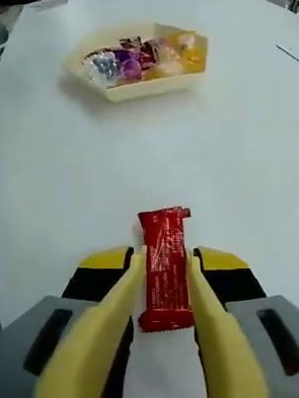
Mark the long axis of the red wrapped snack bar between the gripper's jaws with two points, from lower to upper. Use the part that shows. (170, 331) and (163, 207)
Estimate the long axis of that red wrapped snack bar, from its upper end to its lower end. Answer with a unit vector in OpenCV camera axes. x=0.00, y=0.84, z=-0.54
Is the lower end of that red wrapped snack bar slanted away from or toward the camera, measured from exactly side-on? Toward
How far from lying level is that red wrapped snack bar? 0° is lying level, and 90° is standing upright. 8 degrees
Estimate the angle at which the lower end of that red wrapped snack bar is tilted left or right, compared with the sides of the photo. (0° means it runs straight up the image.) Right by 3 degrees
